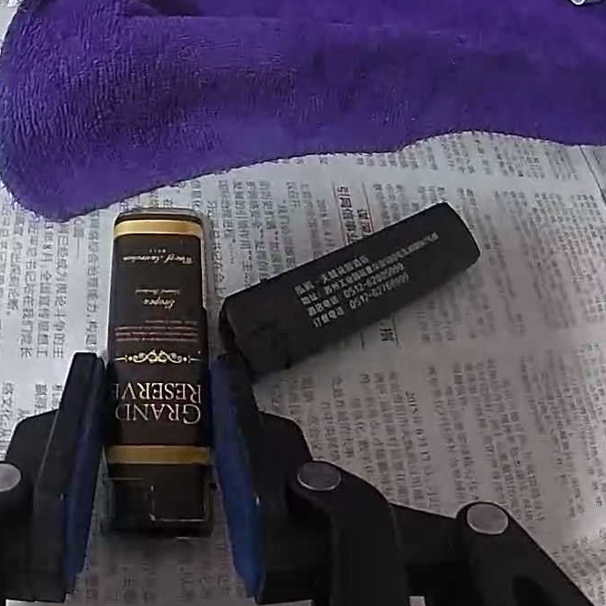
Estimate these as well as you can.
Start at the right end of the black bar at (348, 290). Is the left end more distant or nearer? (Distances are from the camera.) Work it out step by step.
Ends: left (225, 348); right (469, 228)
Axis, right to left (right, down, forward): x=-0.82, y=0.37, z=-0.44
Result: Nearer.

